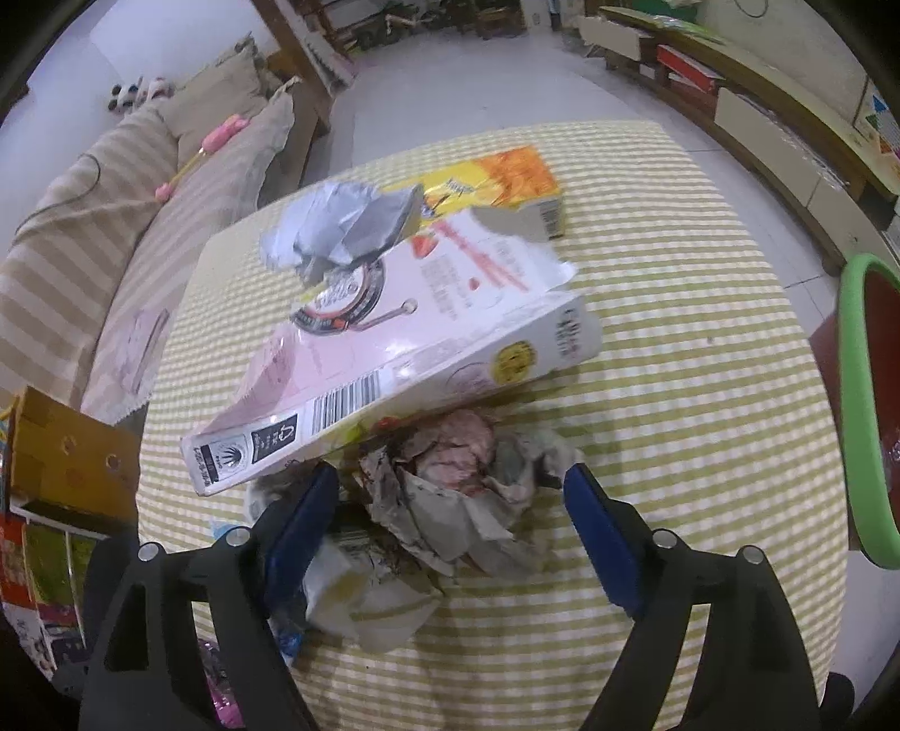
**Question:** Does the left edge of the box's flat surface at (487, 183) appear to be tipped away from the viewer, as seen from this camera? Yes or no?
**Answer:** Yes.

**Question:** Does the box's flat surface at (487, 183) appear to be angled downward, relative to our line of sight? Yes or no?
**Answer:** No.

